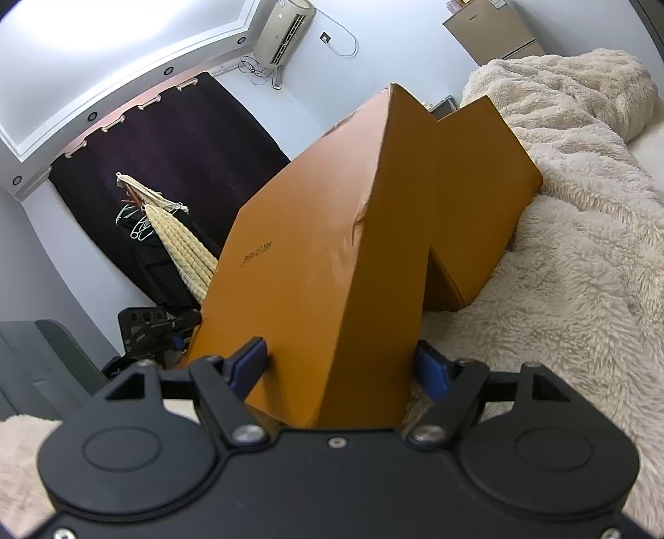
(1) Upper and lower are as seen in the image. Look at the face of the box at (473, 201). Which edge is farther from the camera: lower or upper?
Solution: The upper edge.
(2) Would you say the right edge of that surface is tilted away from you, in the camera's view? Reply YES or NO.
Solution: YES
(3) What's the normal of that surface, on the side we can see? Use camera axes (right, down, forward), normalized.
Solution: x=0.41, y=-0.16, z=-0.90
